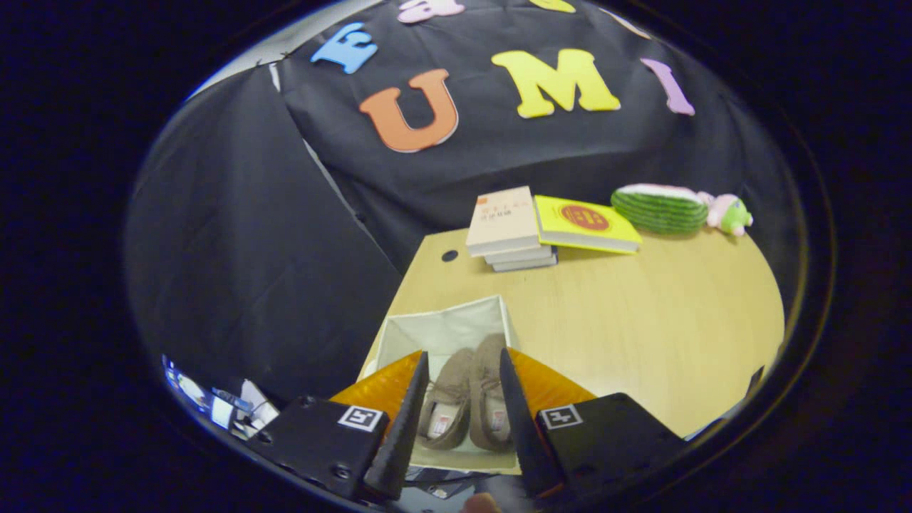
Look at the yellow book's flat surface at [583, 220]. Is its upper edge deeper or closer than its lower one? deeper
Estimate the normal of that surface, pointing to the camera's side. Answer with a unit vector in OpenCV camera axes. x=-0.02, y=-0.71, z=-0.71
